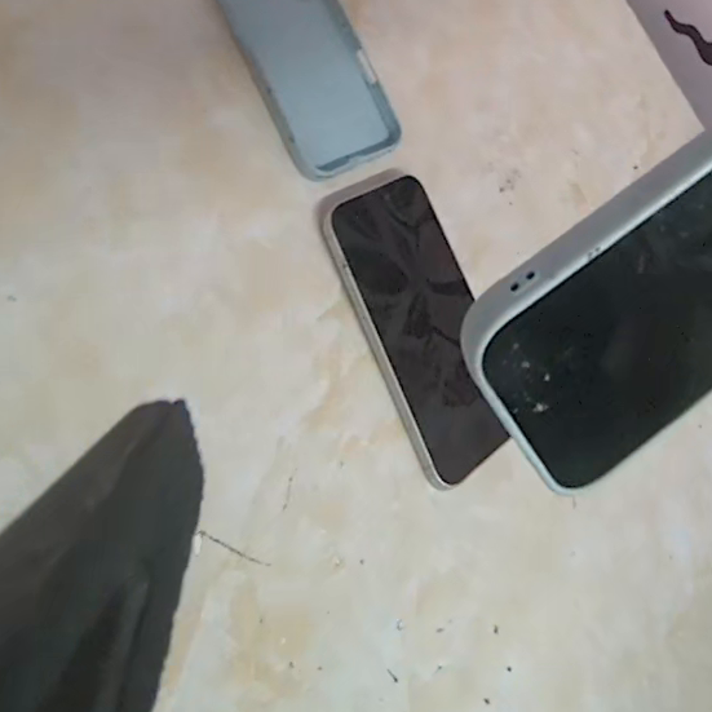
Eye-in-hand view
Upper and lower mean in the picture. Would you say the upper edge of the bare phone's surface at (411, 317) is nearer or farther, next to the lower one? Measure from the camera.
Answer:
Farther.
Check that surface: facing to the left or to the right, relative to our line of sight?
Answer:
Right.
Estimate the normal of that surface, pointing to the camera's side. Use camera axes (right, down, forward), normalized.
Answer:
x=0.51, y=-0.27, z=-0.82
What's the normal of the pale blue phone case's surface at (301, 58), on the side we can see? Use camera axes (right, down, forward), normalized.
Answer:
x=0.52, y=-0.28, z=-0.80
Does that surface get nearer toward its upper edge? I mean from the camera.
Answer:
No.
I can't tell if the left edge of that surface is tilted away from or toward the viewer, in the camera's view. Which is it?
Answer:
Toward.
